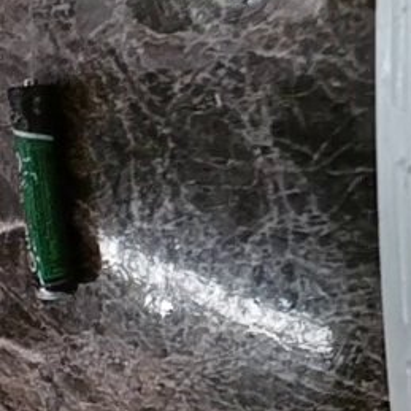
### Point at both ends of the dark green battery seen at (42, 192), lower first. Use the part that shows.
(58, 298) and (36, 84)

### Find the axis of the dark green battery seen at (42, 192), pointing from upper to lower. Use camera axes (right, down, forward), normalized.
x=0.08, y=0.98, z=0.15

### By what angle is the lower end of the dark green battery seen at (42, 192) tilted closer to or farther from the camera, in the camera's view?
6 degrees farther.

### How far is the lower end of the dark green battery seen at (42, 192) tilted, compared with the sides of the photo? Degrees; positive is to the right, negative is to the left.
6

